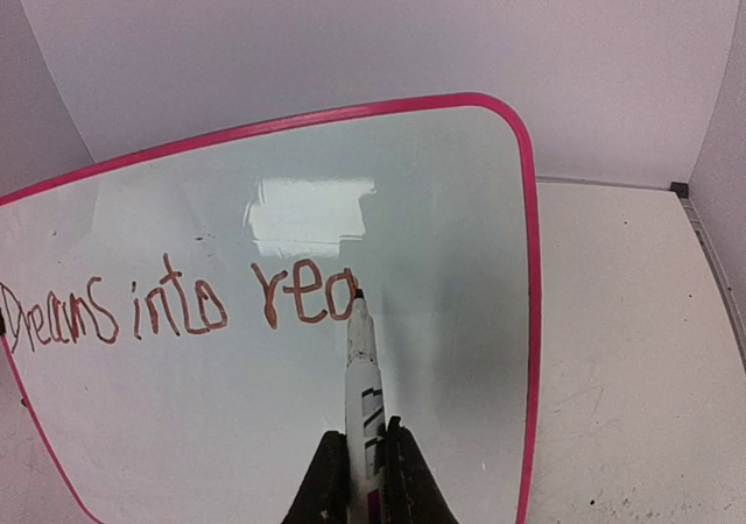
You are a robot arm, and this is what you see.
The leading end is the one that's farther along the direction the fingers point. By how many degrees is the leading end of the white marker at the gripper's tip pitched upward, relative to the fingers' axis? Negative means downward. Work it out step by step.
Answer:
Ends: upper (361, 289); lower (367, 523)
Axis, lower to upper (right, down, forward): (-0.04, -0.45, 0.89)
Fingers: (-0.02, -0.48, 0.88)
Result: -2
